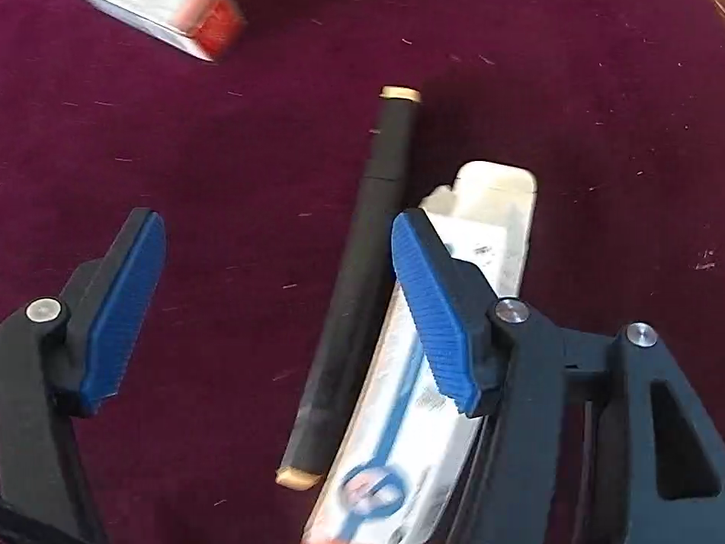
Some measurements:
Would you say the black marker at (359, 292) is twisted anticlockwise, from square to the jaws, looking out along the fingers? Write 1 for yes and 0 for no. 0
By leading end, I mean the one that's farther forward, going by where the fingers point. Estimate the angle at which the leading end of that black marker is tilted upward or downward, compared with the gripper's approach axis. up by 51 deg
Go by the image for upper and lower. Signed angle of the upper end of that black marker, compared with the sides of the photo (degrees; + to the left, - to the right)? -15
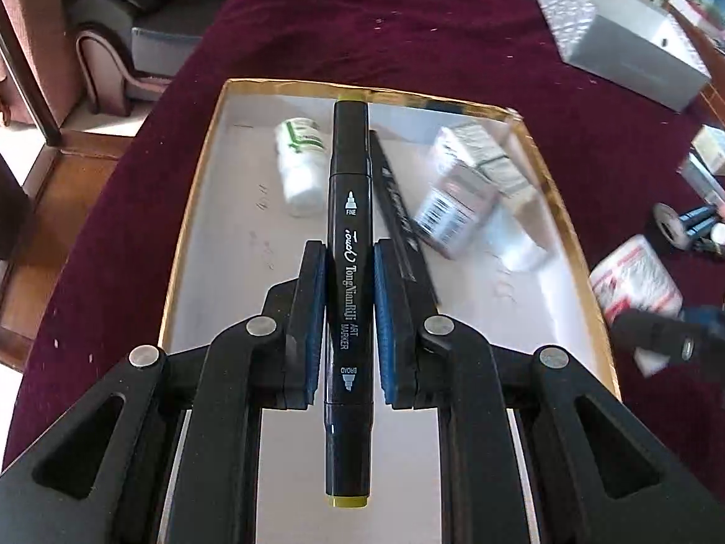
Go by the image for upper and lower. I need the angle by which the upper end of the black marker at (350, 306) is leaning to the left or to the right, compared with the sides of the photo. 0 deg
